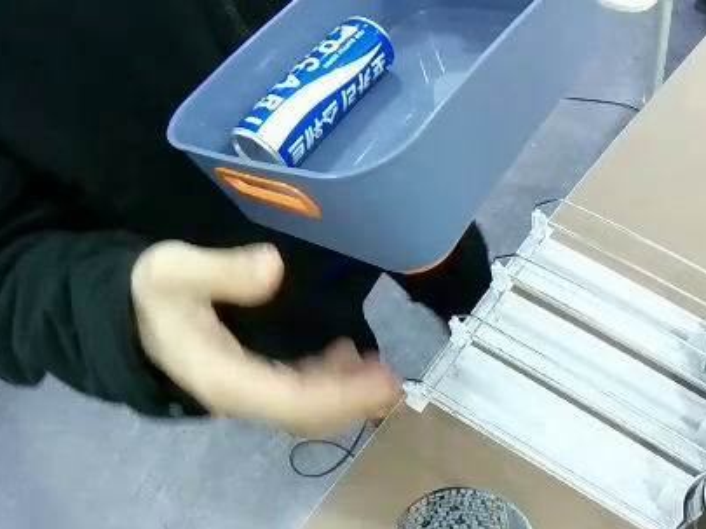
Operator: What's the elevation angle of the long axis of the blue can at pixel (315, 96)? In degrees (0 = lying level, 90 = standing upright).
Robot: 1 degree.
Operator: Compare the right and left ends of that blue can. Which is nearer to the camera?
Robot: Left.
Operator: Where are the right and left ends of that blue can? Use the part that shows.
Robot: (385, 31) and (249, 164)
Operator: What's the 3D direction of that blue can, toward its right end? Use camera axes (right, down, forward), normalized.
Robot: [0.59, -0.75, 0.31]
